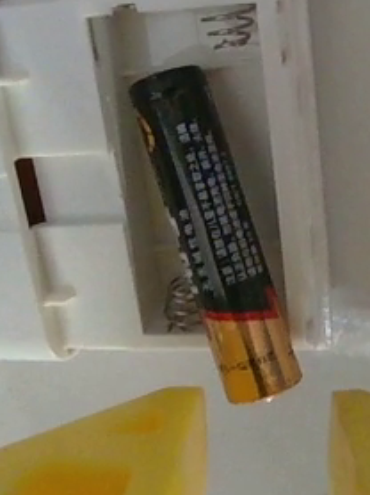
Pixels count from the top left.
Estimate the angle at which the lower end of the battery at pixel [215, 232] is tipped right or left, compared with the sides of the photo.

right by 17 degrees

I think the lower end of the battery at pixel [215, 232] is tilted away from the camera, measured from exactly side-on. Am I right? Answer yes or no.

yes

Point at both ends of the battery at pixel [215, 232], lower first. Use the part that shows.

[268, 398] and [165, 69]

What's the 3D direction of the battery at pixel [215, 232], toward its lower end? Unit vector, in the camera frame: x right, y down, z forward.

[0.30, 0.93, 0.18]

